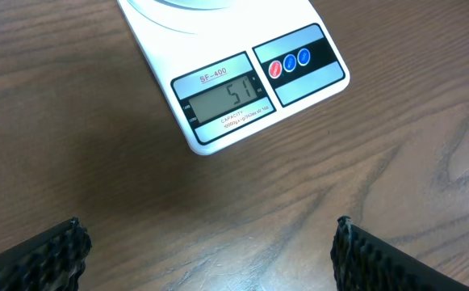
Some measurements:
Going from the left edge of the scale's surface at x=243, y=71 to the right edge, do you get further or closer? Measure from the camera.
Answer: Further
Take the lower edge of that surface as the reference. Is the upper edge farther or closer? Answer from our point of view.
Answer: Farther
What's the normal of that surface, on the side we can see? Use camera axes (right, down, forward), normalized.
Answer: x=0.23, y=-0.16, z=-0.96
